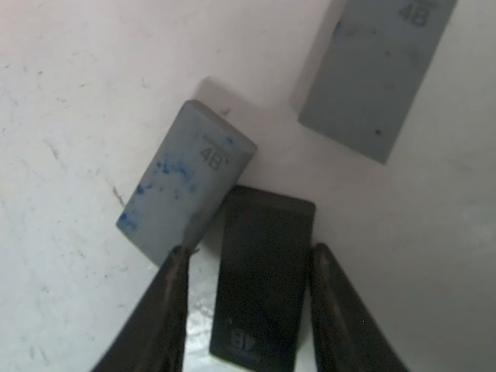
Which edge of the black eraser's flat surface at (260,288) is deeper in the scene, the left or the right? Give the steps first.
Normal (right, down, forward): (-0.22, 0.27, -0.94)
Result: left
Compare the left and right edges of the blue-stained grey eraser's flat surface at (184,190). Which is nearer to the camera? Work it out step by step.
Normal (right, down, forward): (-0.23, 0.27, -0.94)
Result: right
